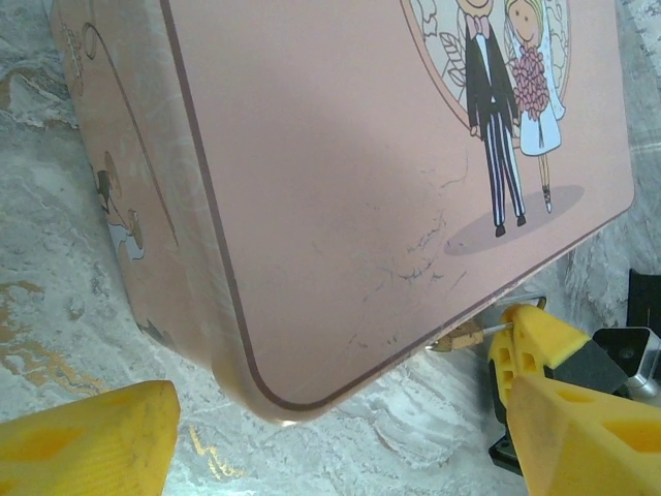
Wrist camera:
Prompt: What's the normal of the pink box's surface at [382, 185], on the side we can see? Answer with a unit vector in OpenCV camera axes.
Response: (0.63, -0.02, -0.78)

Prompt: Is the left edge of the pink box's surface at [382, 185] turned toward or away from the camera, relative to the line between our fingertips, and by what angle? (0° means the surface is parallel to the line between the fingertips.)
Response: toward the camera by 40 degrees

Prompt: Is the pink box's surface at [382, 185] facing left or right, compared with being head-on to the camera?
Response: right

